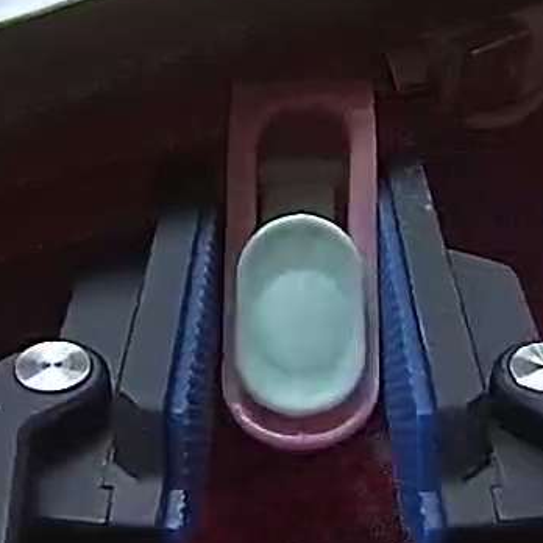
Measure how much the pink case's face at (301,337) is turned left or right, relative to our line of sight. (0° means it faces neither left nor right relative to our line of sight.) right by 2°
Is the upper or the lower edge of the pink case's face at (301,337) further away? upper
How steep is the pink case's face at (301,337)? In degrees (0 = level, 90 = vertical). 7°
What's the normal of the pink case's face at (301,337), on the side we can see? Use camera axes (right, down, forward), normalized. [0.01, -0.26, -0.97]
